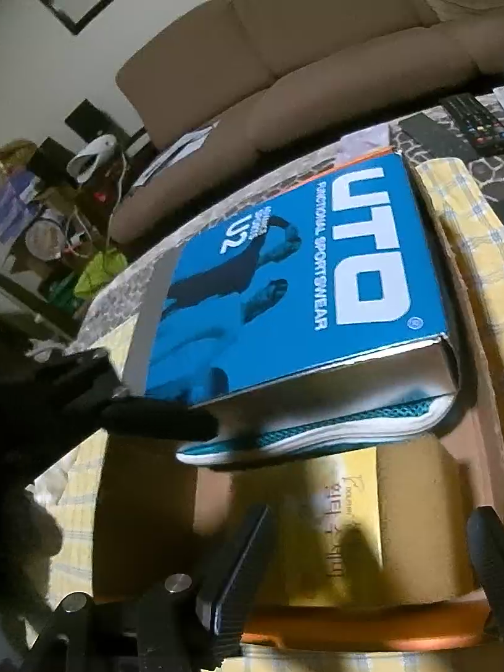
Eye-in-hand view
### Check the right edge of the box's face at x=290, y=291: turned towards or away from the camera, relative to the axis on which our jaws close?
towards the camera

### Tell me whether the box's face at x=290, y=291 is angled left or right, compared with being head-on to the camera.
left

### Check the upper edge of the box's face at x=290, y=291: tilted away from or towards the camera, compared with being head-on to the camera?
away from the camera

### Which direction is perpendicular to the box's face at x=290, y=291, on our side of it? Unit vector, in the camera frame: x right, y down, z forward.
[-0.57, -0.50, -0.65]

